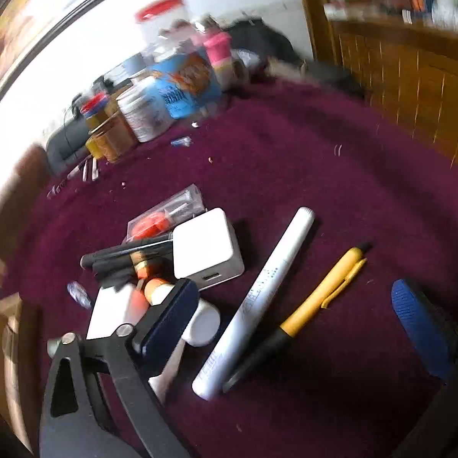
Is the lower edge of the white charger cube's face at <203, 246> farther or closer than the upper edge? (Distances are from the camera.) closer
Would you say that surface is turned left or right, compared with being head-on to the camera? left
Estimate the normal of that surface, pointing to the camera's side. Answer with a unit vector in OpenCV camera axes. (-0.40, -0.56, -0.73)
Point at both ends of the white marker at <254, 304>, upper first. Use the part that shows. <309, 208> and <200, 396>
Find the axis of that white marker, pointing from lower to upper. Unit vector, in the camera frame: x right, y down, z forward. (0.56, -0.76, 0.34)
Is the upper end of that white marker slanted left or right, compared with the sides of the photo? right
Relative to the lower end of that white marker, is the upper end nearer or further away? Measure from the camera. further away
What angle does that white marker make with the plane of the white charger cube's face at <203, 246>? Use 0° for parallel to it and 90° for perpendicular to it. 2 degrees
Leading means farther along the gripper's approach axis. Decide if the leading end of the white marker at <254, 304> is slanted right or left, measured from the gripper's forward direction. right
